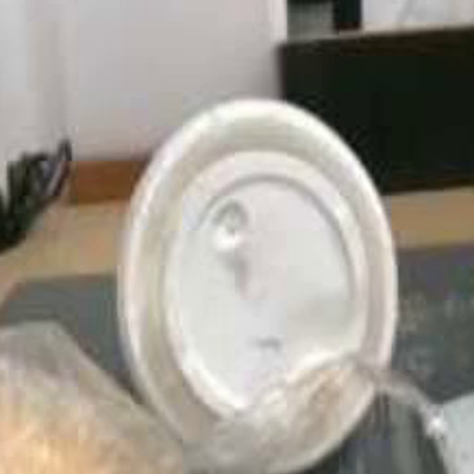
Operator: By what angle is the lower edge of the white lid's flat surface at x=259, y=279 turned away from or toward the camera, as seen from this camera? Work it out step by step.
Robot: Normal (right, down, forward): [0.15, -0.11, -0.98]
Result: Toward by 5 degrees
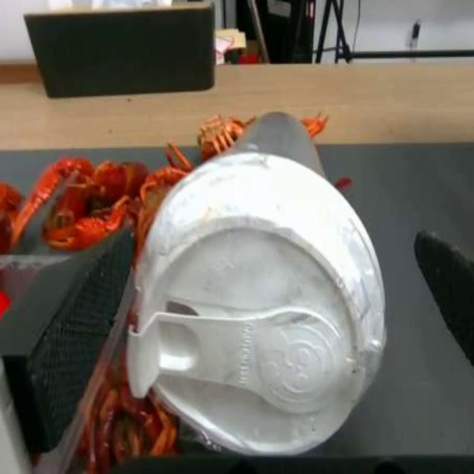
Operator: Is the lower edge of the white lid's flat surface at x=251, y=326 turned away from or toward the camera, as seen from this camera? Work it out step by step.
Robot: Normal (right, down, forward): [-0.15, 0.37, -0.92]
Result: Away
